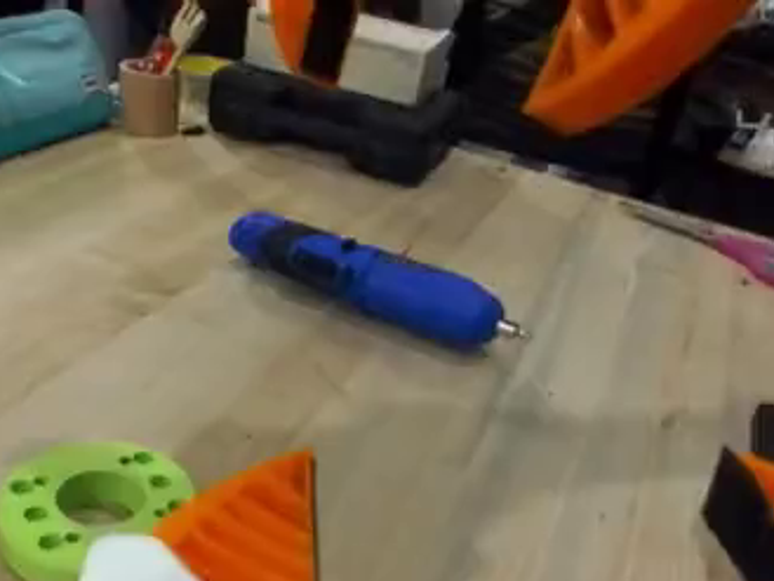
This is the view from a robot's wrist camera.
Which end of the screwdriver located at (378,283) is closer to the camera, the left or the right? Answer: right
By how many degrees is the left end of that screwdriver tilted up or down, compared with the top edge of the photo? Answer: 20° up
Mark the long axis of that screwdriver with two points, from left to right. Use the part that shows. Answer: (231,228) and (526,338)
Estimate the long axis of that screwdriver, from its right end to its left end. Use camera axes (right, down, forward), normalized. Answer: (-0.88, -0.33, 0.35)
